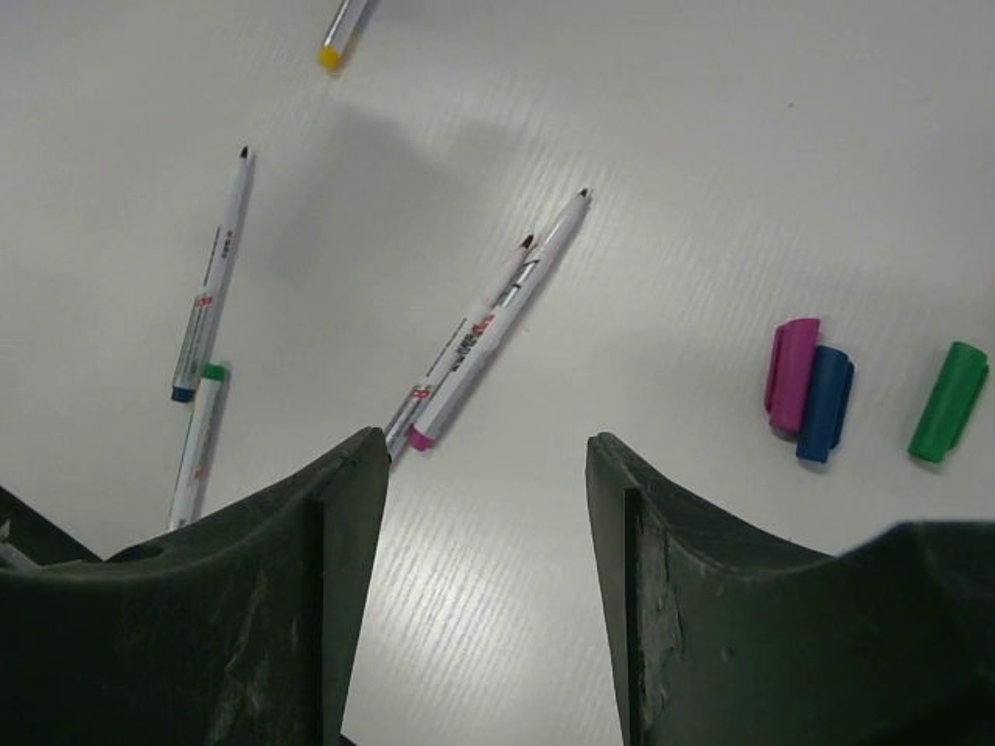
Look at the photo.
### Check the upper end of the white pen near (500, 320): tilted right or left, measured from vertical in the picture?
Right.

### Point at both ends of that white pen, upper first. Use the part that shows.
(587, 189) and (415, 448)

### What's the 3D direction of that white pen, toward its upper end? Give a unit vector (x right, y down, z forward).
(0.55, -0.83, -0.04)

